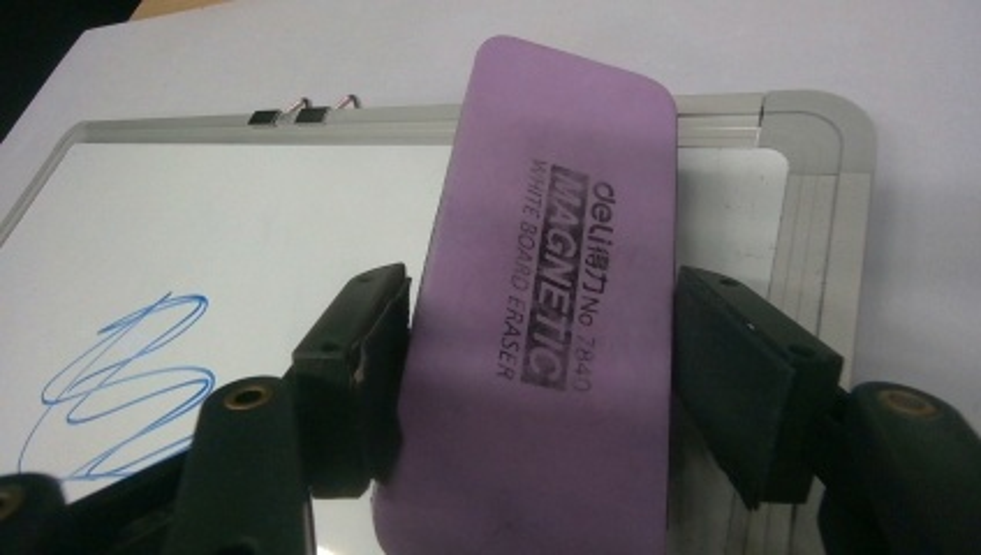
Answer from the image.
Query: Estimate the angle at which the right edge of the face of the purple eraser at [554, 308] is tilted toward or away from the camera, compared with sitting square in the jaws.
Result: 6° away
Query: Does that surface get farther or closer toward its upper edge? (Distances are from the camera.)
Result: Farther
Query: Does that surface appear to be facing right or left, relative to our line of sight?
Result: Right
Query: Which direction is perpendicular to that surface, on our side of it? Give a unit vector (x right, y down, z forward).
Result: [0.11, -0.35, -0.93]
